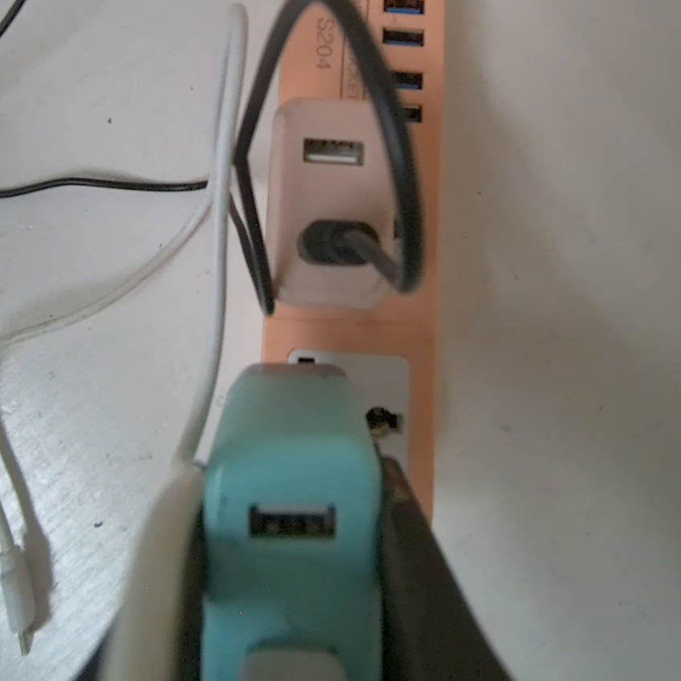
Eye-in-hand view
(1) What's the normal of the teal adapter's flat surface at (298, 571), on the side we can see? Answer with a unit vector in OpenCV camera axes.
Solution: [0.12, 0.19, -0.97]
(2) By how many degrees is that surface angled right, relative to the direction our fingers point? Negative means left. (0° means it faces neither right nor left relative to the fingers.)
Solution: 1
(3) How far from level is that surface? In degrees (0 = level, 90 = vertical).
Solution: 6°
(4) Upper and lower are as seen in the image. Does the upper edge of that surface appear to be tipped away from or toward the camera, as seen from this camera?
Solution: toward
